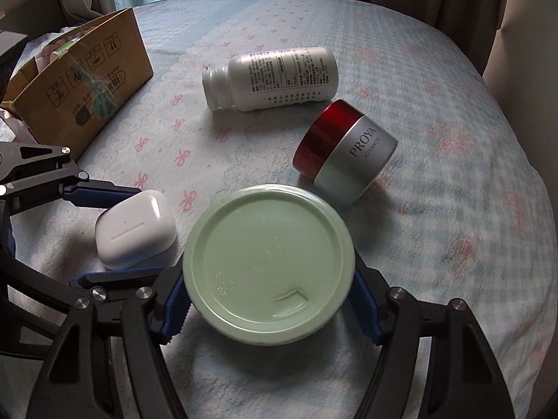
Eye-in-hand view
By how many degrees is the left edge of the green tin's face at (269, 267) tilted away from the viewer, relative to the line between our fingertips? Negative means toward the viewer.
7
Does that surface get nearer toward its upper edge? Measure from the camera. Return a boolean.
False
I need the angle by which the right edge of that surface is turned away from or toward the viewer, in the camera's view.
7 deg toward.
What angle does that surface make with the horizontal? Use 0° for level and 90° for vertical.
5 deg.
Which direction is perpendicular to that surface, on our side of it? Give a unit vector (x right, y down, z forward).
[-0.08, -0.48, -0.87]
